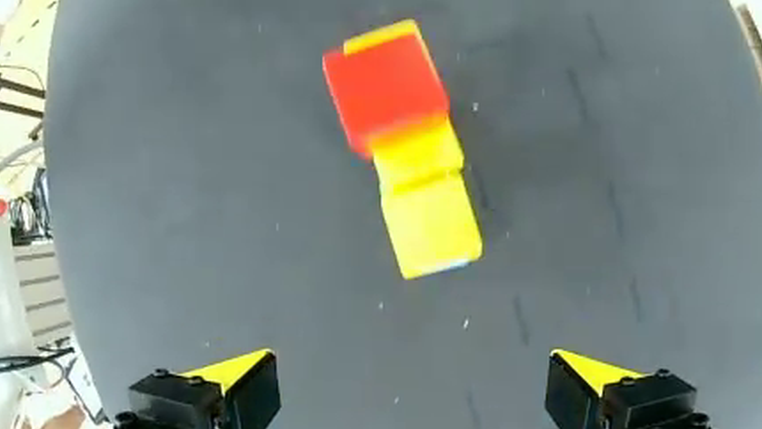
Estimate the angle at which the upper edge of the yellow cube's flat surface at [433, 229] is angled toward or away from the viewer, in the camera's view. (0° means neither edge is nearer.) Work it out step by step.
Normal (right, down, forward): [-0.09, 0.09, -0.99]
Result: 7° toward the viewer.

